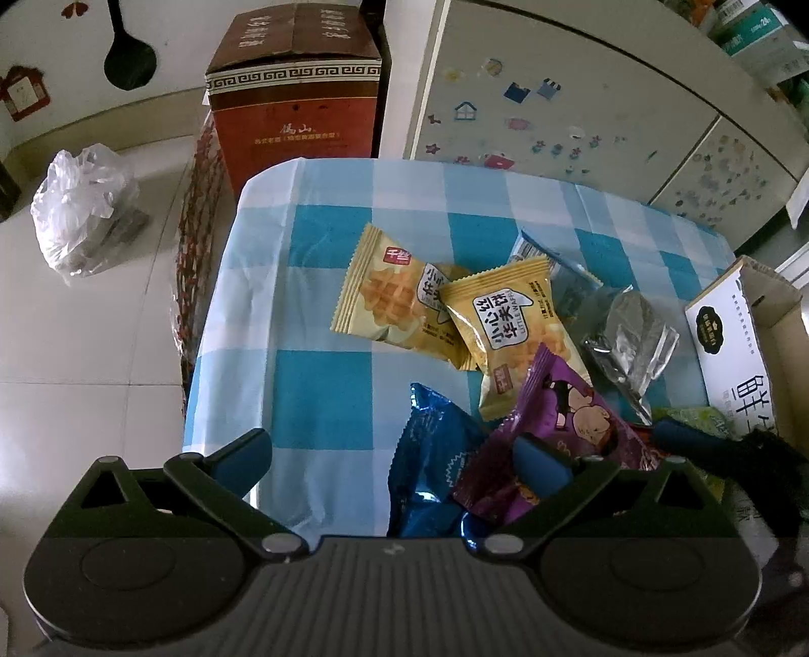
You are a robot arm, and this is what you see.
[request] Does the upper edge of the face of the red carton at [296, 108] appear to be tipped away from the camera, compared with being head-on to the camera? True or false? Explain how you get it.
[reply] Normal (right, down, forward): (0.17, 0.88, -0.44)
Result: False.
